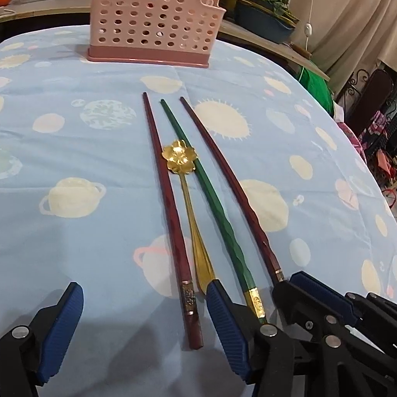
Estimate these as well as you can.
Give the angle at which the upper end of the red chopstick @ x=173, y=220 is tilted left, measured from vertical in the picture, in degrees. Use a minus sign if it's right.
11
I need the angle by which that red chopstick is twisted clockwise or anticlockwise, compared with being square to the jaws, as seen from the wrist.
9° anticlockwise.
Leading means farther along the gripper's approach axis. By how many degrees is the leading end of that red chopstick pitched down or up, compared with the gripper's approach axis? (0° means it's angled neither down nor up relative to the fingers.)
46° up.
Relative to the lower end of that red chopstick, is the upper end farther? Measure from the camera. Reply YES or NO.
YES
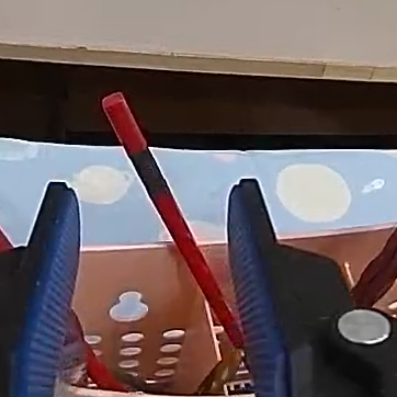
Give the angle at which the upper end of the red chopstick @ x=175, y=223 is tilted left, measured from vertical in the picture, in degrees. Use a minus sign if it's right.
28
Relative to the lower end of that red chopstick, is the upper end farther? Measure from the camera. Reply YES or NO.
NO
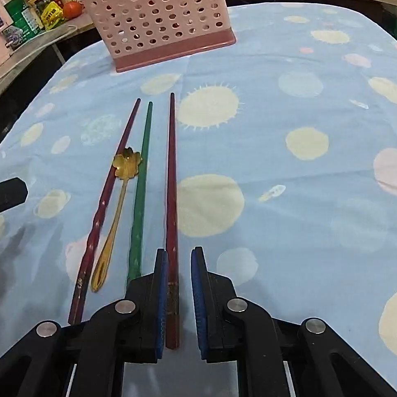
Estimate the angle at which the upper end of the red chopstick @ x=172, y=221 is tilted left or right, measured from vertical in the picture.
1° left.
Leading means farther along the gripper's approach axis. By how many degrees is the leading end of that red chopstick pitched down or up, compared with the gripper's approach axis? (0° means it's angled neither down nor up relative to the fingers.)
39° up.
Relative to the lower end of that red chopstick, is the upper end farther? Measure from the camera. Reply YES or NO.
YES
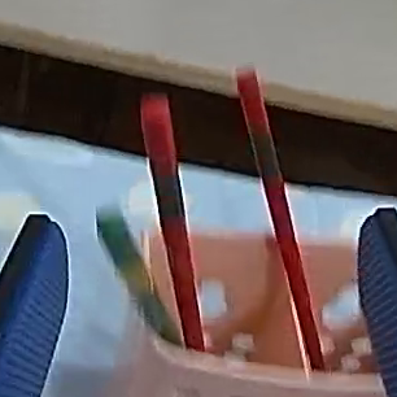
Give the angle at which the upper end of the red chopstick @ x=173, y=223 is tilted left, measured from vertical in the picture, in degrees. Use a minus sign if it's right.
10
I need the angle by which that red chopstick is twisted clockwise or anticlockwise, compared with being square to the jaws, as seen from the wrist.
6° anticlockwise.
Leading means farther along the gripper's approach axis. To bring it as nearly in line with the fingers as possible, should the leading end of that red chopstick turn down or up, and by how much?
Turn it 73° up.
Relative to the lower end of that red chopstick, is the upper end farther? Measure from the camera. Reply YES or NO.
NO
